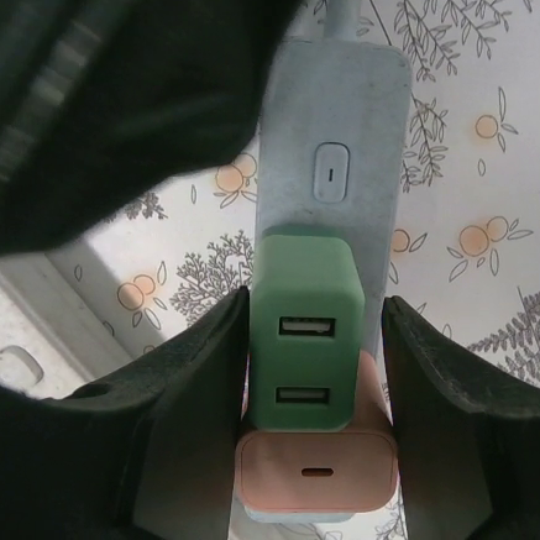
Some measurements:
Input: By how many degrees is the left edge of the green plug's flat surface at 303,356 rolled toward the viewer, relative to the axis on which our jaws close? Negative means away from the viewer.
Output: 6
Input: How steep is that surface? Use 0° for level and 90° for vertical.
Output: 4°.
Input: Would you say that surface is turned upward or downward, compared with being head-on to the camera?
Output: Downward.
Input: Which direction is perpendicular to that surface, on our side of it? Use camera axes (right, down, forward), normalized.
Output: [-0.01, 0.30, -0.95]
